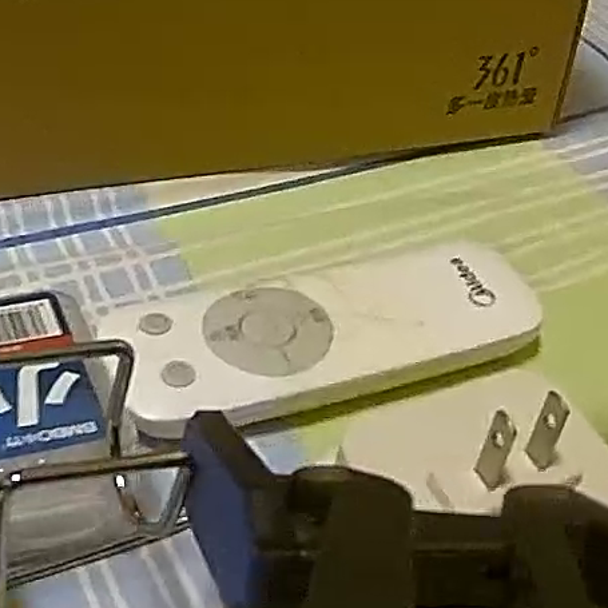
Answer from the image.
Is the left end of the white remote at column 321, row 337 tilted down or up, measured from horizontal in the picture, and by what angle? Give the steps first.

Ends: left column 103, row 378; right column 536, row 288
Result: down by 12 deg

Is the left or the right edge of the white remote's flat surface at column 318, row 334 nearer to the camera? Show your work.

Normal (right, down, forward): (0.13, -0.73, -0.67)
Result: left

